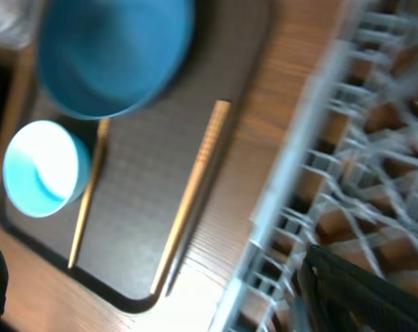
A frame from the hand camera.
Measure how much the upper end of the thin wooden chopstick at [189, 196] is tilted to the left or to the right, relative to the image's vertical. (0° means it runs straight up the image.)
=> Right by 20°.
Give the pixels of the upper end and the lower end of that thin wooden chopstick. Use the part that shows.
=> [223, 100] and [153, 294]
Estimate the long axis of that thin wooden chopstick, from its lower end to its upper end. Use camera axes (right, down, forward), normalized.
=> x=0.34, y=-0.94, z=-0.04
